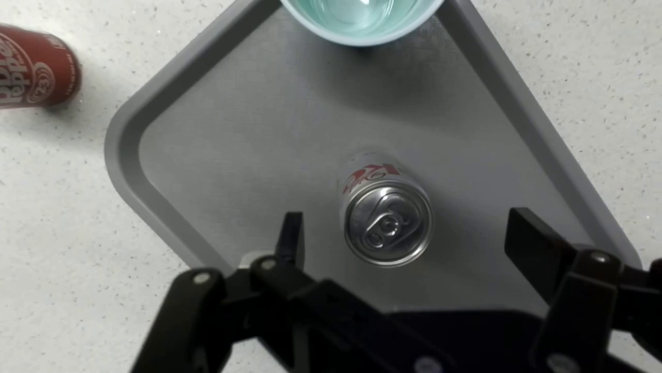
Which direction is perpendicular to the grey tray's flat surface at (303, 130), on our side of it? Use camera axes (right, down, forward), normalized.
x=0.00, y=0.23, z=-0.97
